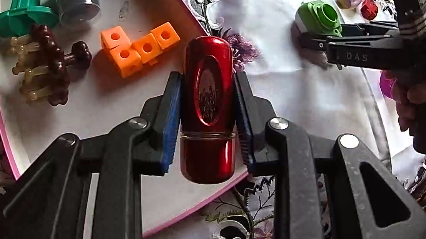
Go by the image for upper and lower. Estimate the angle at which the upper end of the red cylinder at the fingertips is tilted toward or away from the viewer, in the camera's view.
1° toward the viewer
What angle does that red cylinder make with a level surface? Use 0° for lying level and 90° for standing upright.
17°
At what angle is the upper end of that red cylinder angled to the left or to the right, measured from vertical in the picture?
2° to the right
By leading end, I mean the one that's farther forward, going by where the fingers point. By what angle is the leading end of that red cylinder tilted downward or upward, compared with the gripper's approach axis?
53° upward
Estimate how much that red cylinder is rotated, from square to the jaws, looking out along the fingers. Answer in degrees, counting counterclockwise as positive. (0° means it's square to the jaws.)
-2
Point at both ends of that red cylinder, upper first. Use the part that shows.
[210, 36] and [205, 183]
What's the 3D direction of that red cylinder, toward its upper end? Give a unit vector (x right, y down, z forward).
x=0.03, y=-1.00, z=-0.06
